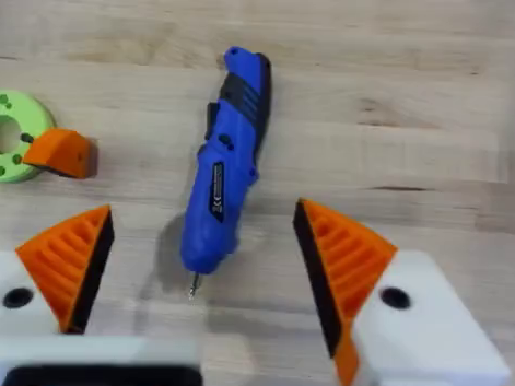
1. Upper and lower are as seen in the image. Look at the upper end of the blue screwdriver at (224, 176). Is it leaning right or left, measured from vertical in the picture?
right
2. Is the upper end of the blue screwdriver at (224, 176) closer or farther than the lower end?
farther
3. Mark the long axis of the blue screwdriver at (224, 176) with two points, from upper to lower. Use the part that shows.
(258, 51) and (191, 298)
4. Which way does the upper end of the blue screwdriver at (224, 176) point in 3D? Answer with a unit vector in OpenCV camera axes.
[0.25, -0.96, 0.15]
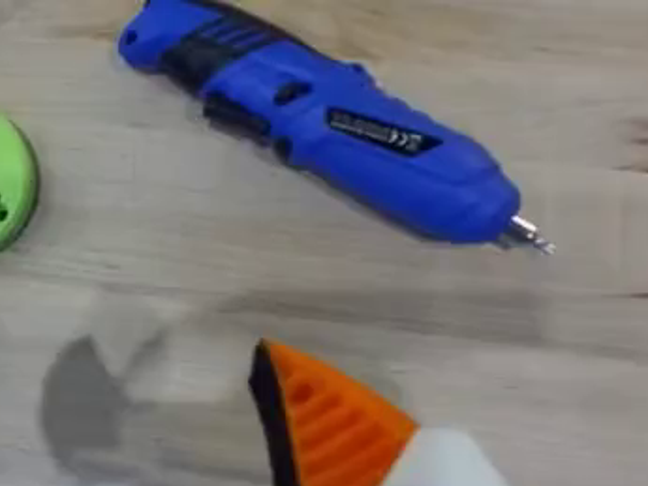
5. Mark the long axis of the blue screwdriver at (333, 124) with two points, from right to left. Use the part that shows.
(552, 253) and (135, 7)
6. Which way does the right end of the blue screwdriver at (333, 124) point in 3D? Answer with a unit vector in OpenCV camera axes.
[0.83, 0.56, 0.03]
